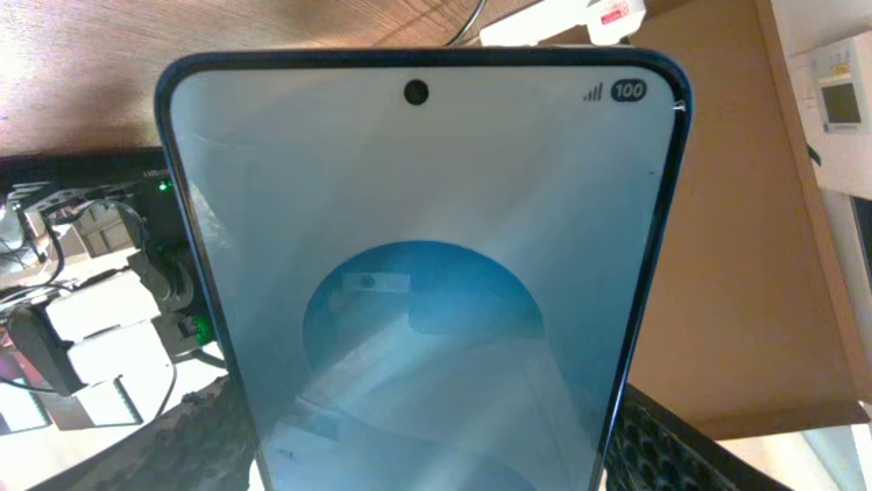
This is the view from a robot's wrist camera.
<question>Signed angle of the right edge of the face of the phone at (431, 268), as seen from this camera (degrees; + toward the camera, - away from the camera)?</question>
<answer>2</answer>
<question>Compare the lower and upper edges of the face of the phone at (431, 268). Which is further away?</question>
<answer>lower</answer>
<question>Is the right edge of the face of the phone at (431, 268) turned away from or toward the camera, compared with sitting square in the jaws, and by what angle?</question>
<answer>1° toward</answer>
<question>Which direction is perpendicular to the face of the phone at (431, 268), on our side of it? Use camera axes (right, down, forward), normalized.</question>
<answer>x=-0.03, y=0.39, z=-0.92</answer>
